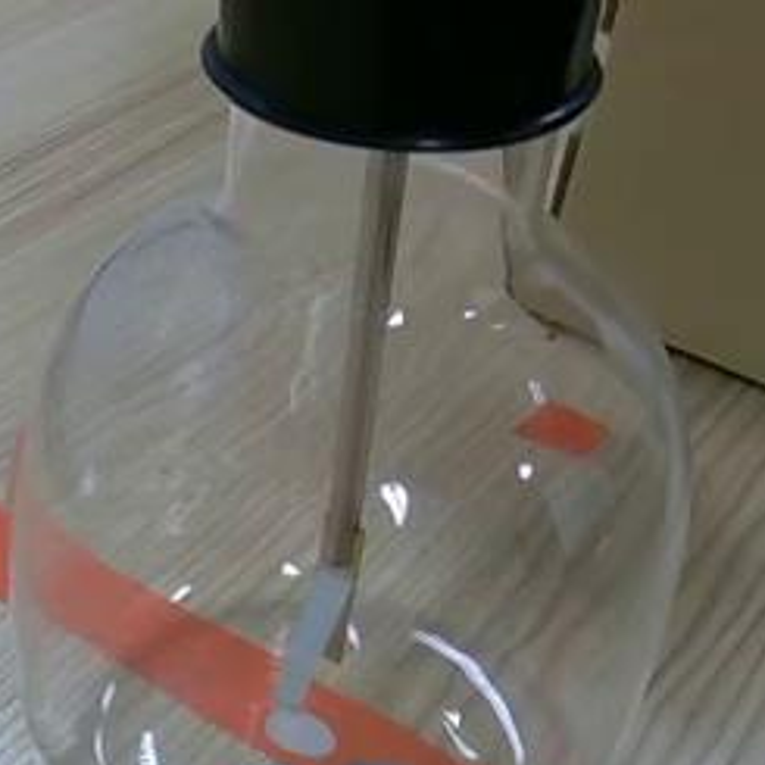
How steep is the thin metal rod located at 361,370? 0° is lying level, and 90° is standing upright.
78°
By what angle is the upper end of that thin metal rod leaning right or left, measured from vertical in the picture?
right by 7°
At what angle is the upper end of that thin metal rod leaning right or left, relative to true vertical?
left by 1°
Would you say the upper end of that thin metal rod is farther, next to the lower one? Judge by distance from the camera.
no
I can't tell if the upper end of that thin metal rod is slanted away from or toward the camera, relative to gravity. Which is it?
away from the camera
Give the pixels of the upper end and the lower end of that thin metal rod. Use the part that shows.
388,153 and 336,567
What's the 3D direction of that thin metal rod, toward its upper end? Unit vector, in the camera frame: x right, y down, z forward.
x=0.11, y=-0.93, z=-0.36
